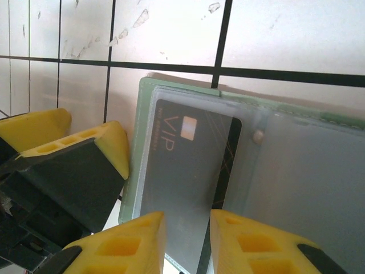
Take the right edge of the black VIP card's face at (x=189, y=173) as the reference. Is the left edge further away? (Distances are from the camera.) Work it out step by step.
Normal (right, down, forward): [-0.65, 0.05, -0.76]
Result: yes
